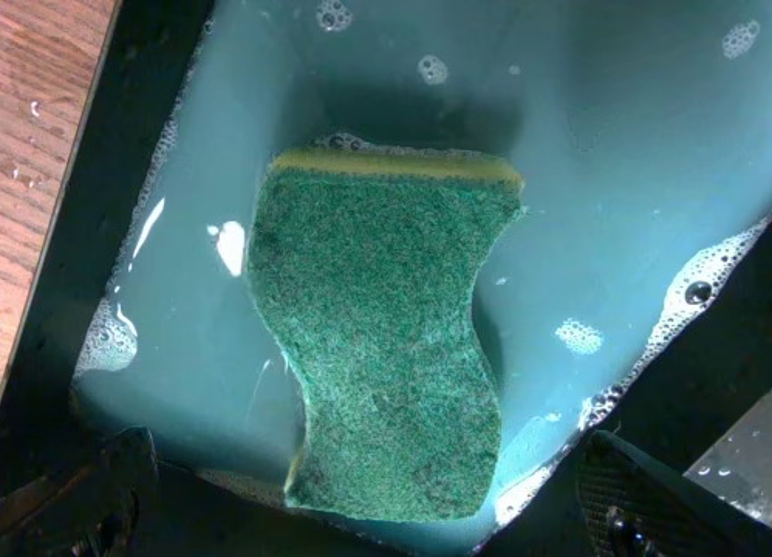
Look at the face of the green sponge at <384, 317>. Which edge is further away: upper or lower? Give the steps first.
Normal (right, down, forward): (0.03, 0.41, -0.91)
Result: the lower edge
